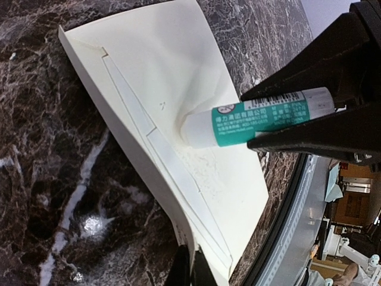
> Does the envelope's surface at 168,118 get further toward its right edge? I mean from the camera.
Yep.
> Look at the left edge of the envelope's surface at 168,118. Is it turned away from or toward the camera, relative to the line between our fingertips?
Toward the camera.
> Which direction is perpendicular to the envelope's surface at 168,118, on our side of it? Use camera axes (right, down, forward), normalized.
x=0.69, y=0.02, z=-0.72
